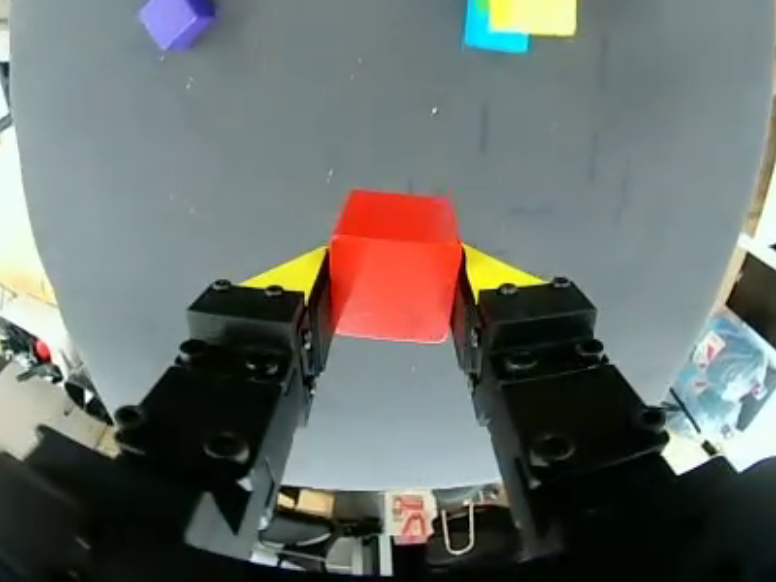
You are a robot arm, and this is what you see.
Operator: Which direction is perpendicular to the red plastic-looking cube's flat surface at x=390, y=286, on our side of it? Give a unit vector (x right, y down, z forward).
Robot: [-0.07, 0.55, -0.84]
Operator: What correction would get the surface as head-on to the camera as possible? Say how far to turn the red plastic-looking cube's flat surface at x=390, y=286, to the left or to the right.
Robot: Turn it right by 4°
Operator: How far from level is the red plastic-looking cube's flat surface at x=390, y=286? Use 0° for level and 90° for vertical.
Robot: 5°
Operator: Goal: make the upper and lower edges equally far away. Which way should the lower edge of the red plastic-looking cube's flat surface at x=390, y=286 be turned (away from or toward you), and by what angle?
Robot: Turn it toward me by 32°
